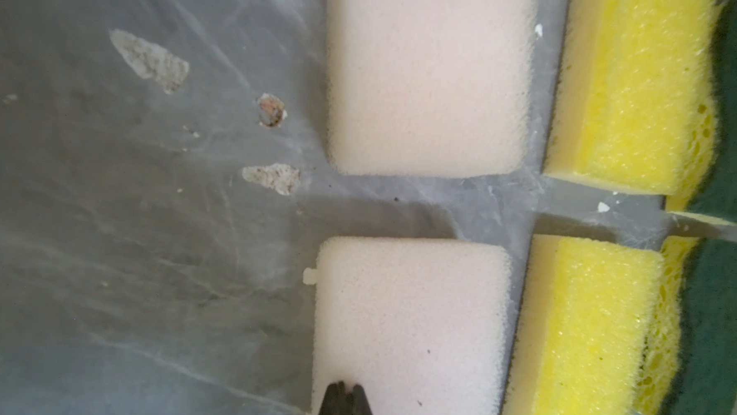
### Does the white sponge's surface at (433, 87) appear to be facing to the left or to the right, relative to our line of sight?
to the right

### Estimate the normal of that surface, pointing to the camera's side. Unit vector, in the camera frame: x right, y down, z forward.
[0.40, -0.01, -0.91]

